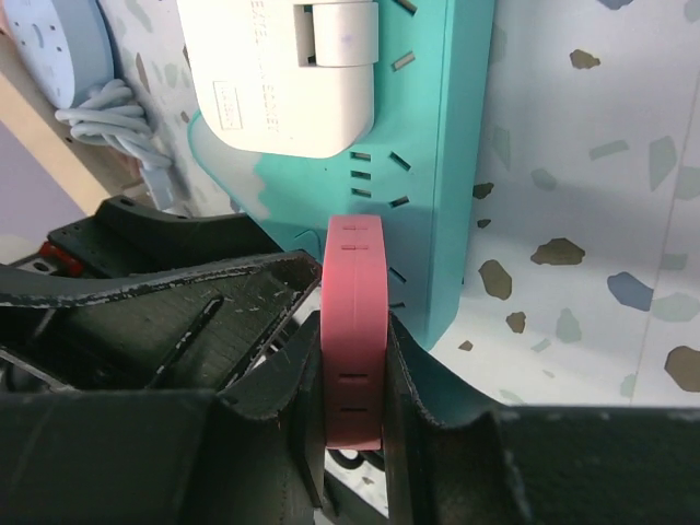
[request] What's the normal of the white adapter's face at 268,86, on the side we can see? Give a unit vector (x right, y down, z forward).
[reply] [-0.46, 0.50, -0.74]
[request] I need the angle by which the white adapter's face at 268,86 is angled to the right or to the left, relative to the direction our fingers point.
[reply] left by 27°
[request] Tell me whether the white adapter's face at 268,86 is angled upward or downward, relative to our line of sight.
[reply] down
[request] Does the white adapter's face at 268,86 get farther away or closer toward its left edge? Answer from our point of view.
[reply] farther away
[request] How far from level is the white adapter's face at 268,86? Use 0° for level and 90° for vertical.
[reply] 16°
